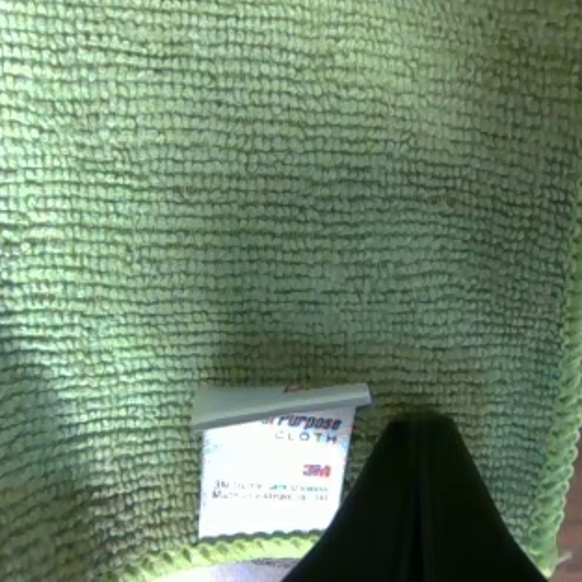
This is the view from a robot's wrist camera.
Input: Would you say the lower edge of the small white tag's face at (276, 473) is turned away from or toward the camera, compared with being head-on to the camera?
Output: Away.
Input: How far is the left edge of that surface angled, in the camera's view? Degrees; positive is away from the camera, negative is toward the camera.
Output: 3
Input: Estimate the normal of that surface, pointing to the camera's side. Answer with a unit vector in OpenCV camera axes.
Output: (-0.04, 0.38, -0.92)
